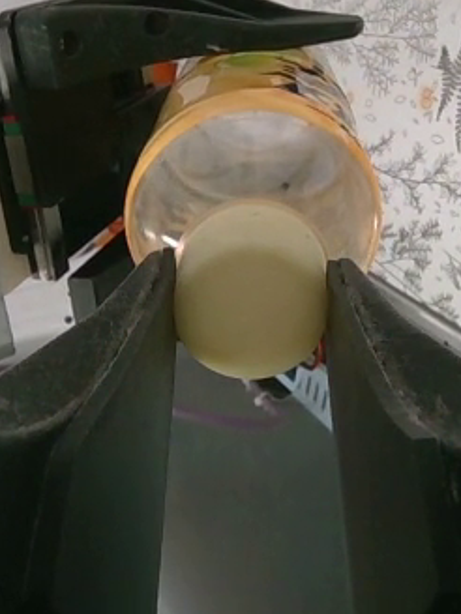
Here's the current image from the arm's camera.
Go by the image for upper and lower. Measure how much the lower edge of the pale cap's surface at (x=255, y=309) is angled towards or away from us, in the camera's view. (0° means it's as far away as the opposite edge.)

22 deg away from us

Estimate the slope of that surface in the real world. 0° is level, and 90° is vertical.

58 deg

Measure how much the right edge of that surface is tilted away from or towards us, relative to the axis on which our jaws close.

2 deg away from us

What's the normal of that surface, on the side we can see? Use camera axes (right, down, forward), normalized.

[-0.02, 0.37, -0.93]

